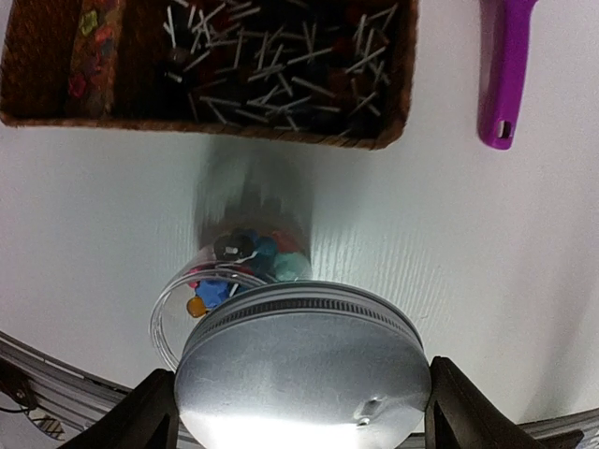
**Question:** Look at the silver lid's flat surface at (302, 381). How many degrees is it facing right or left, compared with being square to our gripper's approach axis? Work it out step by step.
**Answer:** Normal (right, down, forward): [-0.02, 0.21, -0.98]
Fingers: [-0.03, -0.44, 0.90]
Result: 3 deg left

